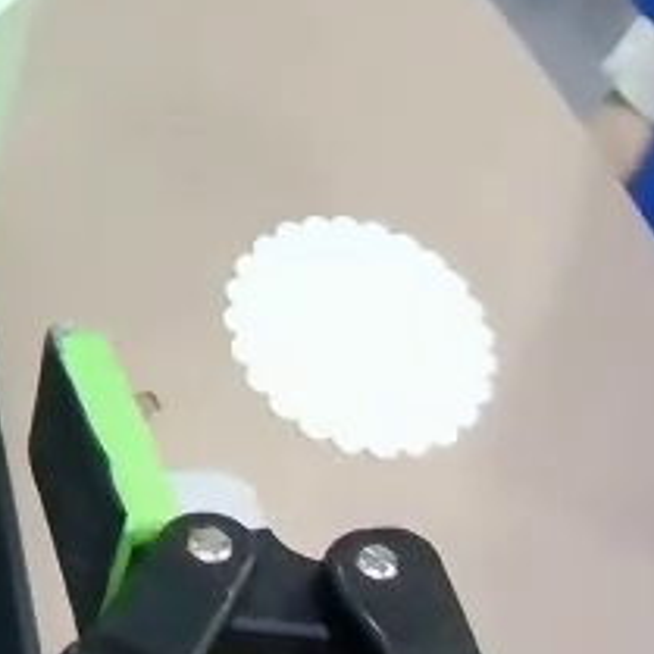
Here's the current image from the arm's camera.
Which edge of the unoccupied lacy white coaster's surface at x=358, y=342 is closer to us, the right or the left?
Left.

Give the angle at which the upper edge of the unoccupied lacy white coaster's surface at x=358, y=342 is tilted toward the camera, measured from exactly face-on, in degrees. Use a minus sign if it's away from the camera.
-40

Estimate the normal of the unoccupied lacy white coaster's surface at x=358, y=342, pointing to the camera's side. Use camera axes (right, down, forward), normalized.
x=0.32, y=-0.62, z=-0.72

